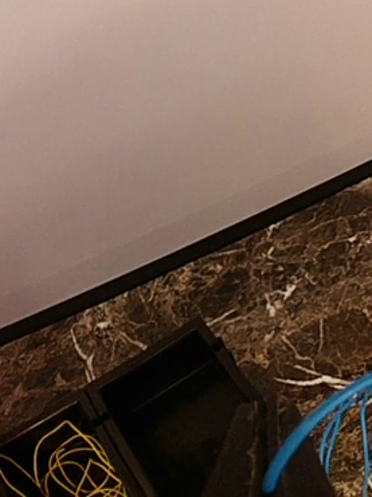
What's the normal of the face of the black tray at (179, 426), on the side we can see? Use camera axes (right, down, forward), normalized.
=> x=-0.21, y=-0.57, z=-0.80
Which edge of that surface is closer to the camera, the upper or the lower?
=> The lower edge.
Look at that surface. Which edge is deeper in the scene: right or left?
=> The left edge.
